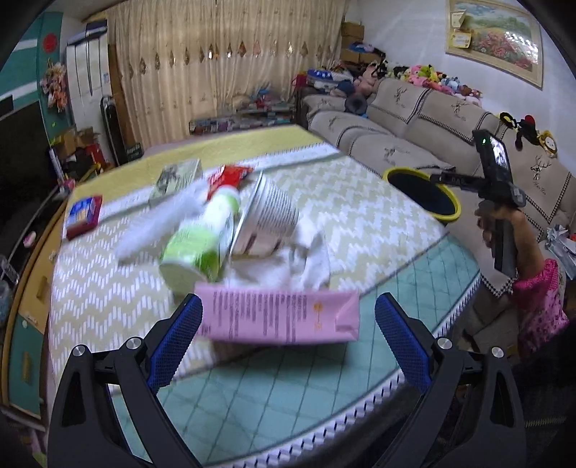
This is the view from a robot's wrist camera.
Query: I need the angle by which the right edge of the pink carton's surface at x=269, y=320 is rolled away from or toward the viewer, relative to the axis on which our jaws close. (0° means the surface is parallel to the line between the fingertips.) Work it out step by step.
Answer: Normal (right, down, forward): (0.07, -0.33, -0.94)
Line between the fingertips: (1.00, 0.01, 0.02)
Result: away by 2°
